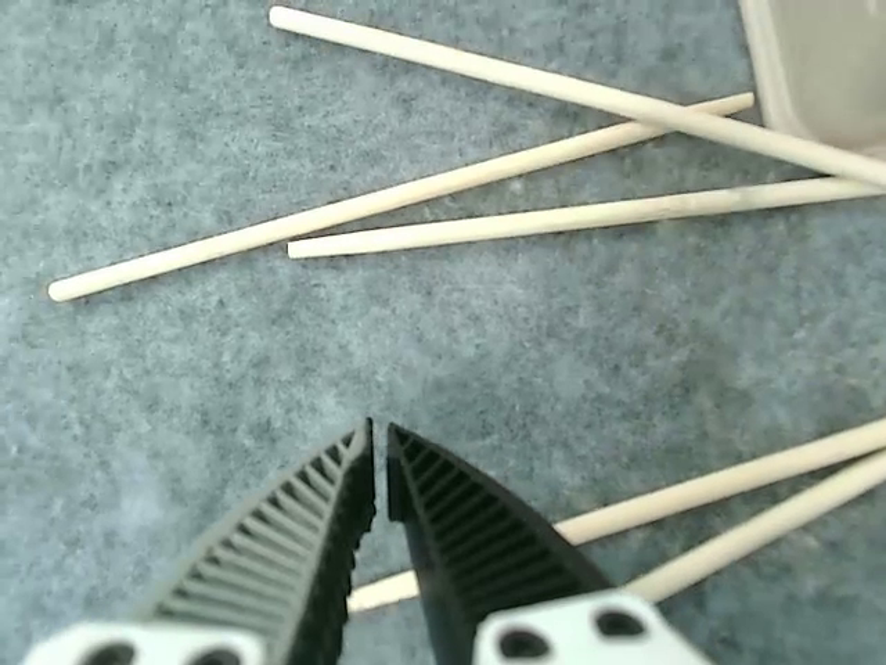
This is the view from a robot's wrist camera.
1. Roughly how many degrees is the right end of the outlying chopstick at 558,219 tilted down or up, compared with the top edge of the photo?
up by 6 degrees
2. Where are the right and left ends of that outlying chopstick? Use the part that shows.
885,184 and 288,249
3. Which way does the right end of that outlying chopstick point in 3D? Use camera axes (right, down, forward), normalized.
x=0.99, y=-0.10, z=-0.05
